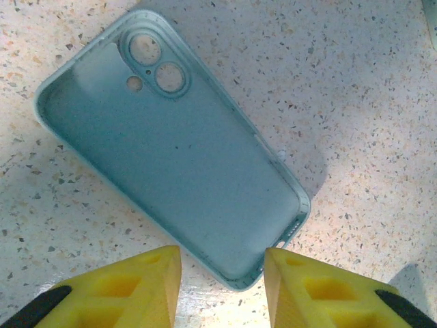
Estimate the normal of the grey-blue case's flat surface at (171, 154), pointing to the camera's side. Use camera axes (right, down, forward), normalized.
[0.37, 0.07, -0.93]
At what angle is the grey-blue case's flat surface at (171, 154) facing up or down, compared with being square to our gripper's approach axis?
23° up.
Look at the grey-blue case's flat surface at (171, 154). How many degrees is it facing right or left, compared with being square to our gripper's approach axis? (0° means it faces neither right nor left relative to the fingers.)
25° right.
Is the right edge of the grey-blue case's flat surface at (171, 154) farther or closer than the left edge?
Farther.
